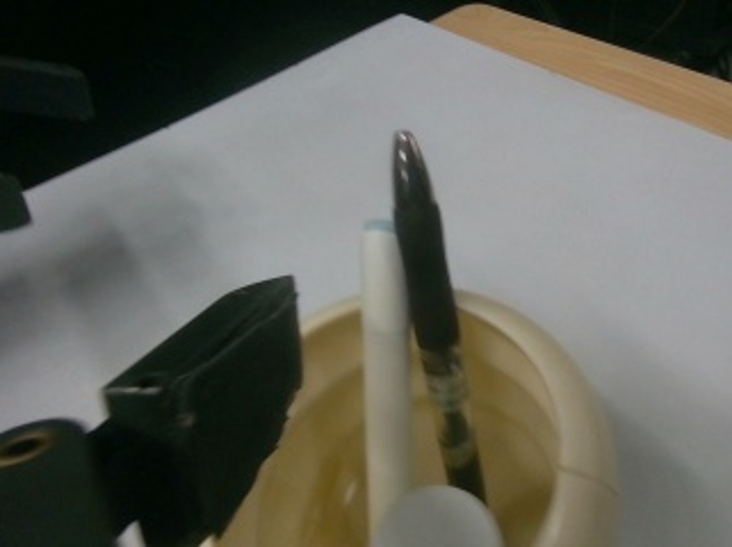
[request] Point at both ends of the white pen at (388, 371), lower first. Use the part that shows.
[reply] (394, 541) and (382, 219)
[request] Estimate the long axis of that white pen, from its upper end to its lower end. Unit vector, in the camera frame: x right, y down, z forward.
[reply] x=0.04, y=0.99, z=0.10
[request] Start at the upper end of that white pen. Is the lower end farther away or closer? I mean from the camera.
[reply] farther away
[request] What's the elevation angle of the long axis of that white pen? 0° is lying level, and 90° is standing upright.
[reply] 46°
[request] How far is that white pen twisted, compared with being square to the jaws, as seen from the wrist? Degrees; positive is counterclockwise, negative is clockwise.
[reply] 1
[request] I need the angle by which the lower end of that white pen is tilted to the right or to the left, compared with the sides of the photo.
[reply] right by 2°
